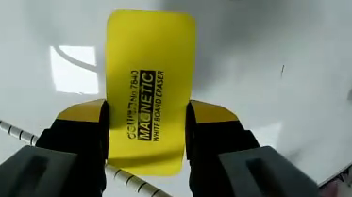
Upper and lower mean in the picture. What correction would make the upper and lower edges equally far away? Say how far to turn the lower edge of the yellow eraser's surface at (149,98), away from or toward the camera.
Turn it toward the camera by 20°.

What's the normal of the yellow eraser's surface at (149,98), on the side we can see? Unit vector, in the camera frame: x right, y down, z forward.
[0.11, 0.35, -0.93]

